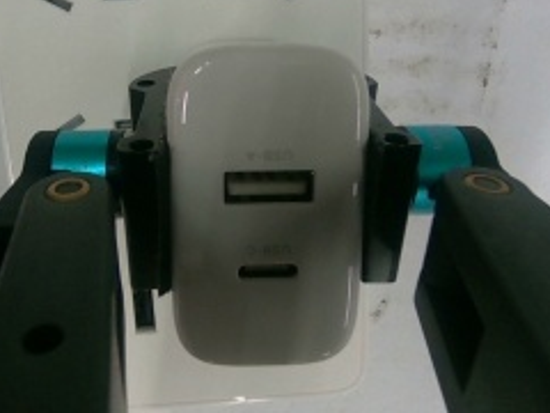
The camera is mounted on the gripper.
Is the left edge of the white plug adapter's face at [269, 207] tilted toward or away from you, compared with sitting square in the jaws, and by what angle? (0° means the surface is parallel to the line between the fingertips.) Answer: 0 degrees
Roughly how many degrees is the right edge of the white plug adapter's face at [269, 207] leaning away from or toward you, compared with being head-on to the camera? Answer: 7 degrees away
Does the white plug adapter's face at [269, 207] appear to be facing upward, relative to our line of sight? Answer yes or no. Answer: No
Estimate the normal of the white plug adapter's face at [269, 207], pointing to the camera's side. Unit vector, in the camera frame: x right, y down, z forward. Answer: (0.13, 0.31, -0.94)
